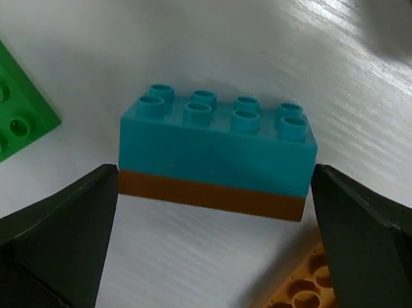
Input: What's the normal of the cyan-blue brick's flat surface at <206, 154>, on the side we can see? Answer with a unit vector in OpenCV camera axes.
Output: (-0.11, 0.37, -0.92)
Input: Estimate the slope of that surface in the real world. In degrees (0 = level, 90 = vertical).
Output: 3 deg.
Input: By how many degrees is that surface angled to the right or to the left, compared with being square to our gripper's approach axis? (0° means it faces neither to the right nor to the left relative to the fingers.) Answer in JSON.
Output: {"direction": "left", "degrees": 5}
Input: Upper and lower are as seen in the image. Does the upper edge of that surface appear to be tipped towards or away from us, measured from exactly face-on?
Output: Towards.
